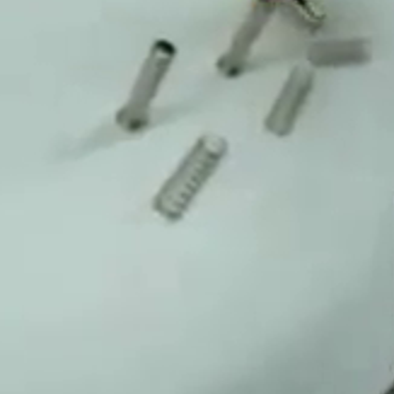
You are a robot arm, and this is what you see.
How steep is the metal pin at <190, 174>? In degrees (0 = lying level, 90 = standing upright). 1 deg
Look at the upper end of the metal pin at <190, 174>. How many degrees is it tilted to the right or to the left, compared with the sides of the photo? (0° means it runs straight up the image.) 36 deg to the right
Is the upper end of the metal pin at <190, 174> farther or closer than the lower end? farther
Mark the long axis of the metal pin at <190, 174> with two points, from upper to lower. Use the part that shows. <218, 135> and <162, 213>
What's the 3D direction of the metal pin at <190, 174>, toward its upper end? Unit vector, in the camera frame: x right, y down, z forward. [0.46, -0.69, 0.56]
